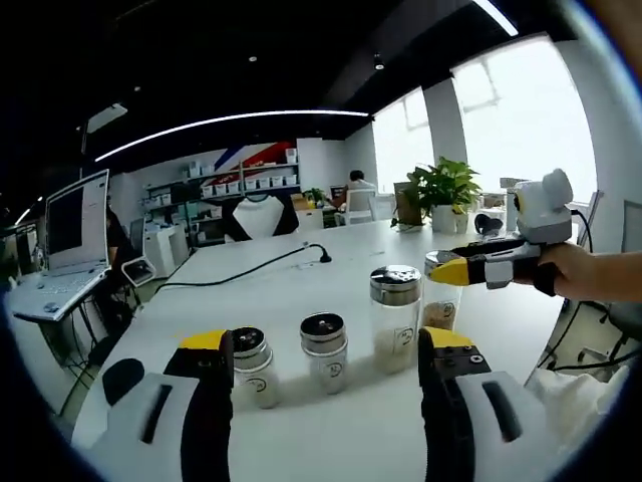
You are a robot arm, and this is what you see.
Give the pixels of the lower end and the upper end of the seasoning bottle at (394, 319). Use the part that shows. (392, 373) and (394, 266)
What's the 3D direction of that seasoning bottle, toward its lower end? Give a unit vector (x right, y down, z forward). x=0.12, y=0.98, z=0.15
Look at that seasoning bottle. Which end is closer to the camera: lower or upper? Upper.
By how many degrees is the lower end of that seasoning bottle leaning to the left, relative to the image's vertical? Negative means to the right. 1
